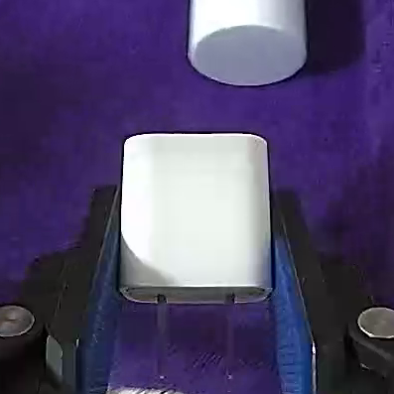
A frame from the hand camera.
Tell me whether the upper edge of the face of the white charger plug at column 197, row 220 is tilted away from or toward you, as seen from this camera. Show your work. Normal (right, down, forward): [-0.02, -0.23, -0.97]
Result: away from me
